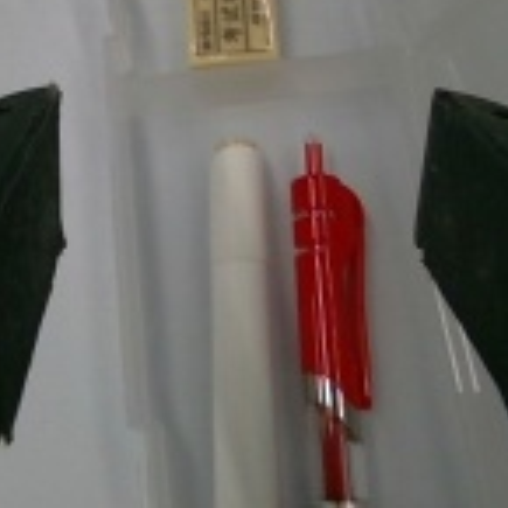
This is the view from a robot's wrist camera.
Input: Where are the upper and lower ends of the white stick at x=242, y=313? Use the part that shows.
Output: x=238, y=142 and x=247, y=506
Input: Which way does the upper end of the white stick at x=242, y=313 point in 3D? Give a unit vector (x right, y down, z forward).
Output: (-0.02, -1.00, 0.08)
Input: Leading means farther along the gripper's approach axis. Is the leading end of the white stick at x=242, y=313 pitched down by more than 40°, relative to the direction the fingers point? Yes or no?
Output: no
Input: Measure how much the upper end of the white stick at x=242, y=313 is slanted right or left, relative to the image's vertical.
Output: left by 1°
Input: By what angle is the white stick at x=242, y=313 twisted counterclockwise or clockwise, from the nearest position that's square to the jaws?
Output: 0°
